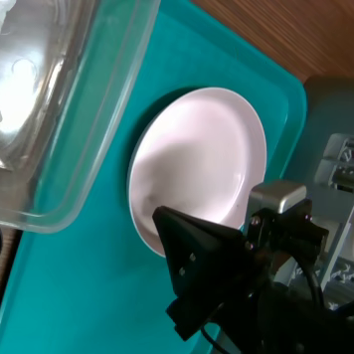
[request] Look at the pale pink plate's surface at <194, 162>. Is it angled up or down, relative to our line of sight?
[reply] Down.
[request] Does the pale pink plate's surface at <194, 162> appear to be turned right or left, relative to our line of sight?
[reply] Right.
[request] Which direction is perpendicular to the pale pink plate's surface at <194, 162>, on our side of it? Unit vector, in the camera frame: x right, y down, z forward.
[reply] (0.61, 0.27, -0.75)
